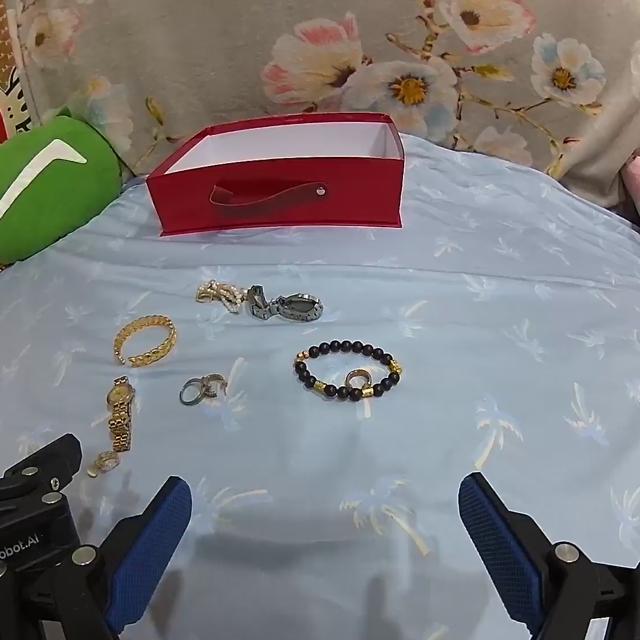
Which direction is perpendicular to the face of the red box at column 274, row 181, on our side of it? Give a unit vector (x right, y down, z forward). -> [-0.09, 0.70, -0.71]
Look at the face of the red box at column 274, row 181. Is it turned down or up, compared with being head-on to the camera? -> down
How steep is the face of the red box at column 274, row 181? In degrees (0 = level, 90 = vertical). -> 85°
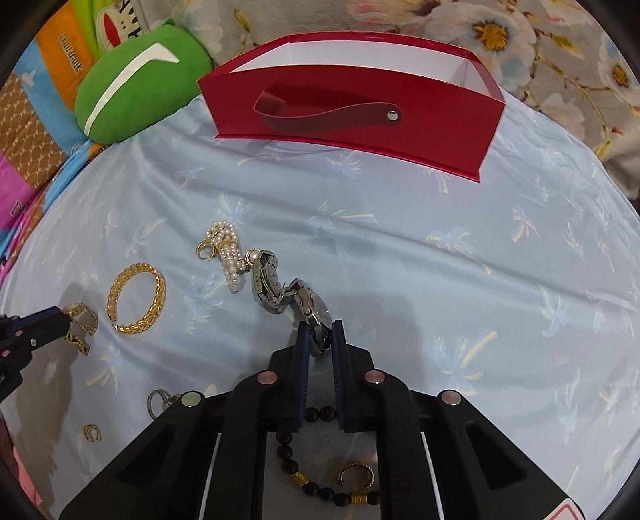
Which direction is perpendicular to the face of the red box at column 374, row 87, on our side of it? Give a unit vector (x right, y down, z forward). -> [-0.36, 0.83, -0.43]
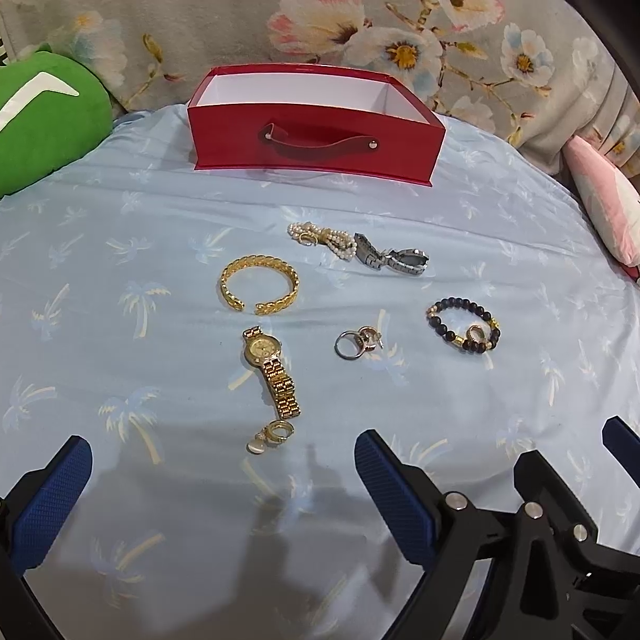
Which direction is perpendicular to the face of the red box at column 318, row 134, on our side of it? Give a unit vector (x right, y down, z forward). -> [0.03, 0.84, -0.55]
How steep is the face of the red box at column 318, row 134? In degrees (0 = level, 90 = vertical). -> 85°
